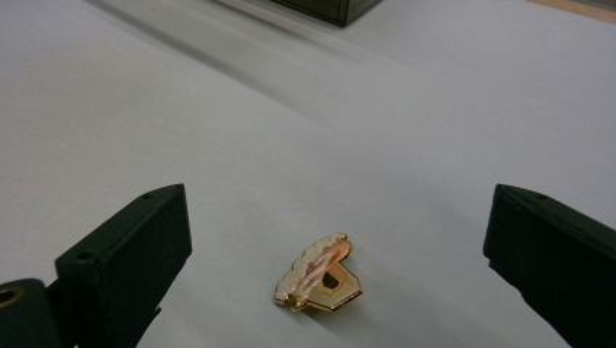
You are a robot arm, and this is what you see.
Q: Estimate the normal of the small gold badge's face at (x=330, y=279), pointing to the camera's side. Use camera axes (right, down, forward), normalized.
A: [-0.30, -0.76, -0.57]
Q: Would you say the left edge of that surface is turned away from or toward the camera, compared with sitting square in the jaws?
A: Away.
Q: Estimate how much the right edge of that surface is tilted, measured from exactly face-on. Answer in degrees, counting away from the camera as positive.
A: -17
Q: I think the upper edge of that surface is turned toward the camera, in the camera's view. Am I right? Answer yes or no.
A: No.
